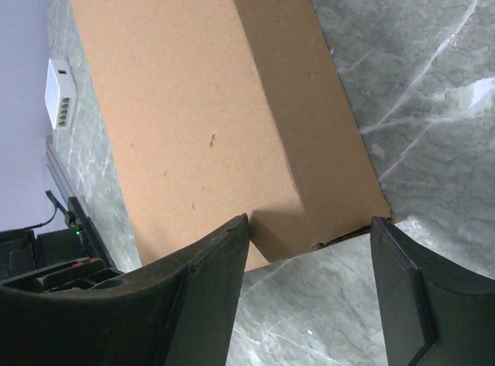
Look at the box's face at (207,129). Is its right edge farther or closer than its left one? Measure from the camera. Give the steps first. Normal (right, down, forward): x=-0.79, y=0.14, z=-0.59
Result: Closer
